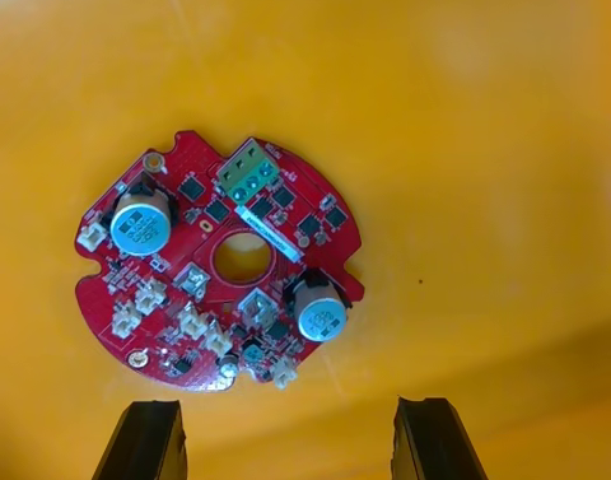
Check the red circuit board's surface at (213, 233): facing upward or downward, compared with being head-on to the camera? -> Down
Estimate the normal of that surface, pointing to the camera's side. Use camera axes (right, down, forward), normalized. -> (0.18, 0.45, -0.88)
